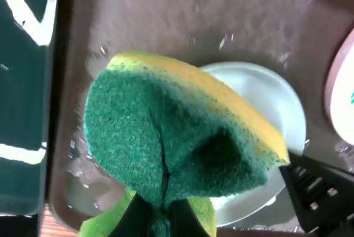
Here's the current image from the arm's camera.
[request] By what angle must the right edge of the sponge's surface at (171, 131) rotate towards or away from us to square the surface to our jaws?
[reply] turn it 11 degrees away from us
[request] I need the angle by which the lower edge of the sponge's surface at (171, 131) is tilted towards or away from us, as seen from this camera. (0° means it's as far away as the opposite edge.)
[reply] 11 degrees away
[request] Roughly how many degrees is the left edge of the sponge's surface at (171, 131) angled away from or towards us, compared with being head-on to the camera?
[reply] 8 degrees away
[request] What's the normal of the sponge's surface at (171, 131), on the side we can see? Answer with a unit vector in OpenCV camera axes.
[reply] (-0.12, 0.13, -0.98)
